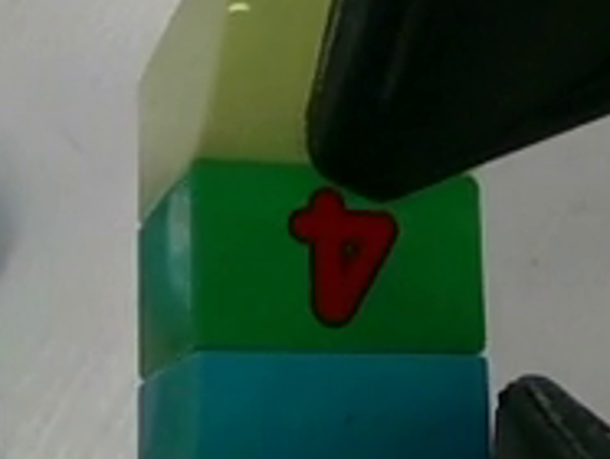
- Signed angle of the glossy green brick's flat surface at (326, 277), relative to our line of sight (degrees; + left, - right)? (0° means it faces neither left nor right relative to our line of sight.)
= -14
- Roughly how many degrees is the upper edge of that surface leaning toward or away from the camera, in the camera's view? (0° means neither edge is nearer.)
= 4 degrees away from the camera
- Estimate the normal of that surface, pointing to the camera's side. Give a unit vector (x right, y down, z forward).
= x=0.23, y=-0.11, z=-0.97
